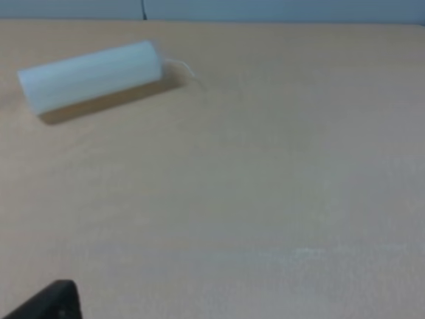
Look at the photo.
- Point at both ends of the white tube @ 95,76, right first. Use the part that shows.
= 160,59 and 24,94
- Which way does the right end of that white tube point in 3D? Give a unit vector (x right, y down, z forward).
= [0.90, -0.32, 0.29]
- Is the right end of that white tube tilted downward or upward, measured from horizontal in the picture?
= Up
